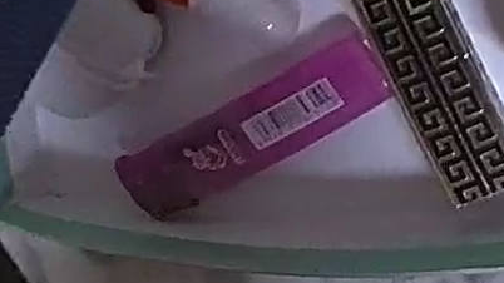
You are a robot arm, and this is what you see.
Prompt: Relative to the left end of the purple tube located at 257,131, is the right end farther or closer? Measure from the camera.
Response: Closer

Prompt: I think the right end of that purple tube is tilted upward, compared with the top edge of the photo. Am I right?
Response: Yes

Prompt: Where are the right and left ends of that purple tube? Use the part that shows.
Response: 379,58 and 131,197

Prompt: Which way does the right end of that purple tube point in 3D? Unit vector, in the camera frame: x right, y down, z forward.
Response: x=0.77, y=-0.49, z=-0.41

